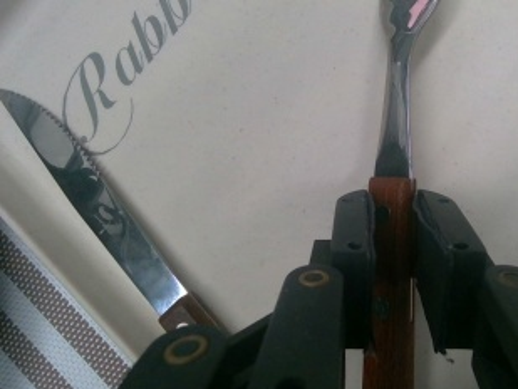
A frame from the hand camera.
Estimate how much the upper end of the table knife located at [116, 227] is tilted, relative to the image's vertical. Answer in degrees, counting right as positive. -38
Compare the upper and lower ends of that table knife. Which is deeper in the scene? The upper end
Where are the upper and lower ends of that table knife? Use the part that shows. [7, 87] and [204, 341]
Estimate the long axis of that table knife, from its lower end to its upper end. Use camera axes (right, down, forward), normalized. (-0.60, -0.75, 0.28)
